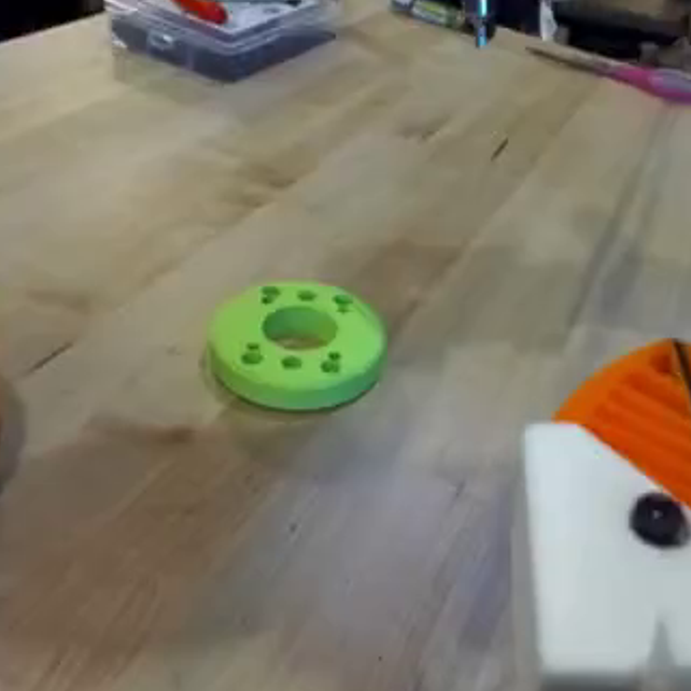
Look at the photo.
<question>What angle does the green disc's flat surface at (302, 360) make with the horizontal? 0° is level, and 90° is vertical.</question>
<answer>1 deg.</answer>
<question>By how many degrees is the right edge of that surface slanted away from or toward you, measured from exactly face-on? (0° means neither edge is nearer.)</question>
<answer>Away from me by 3 deg.</answer>
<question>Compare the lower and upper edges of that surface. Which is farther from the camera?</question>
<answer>The upper edge.</answer>
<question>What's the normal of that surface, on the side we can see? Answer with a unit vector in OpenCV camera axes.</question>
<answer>x=0.07, y=-0.77, z=-0.64</answer>
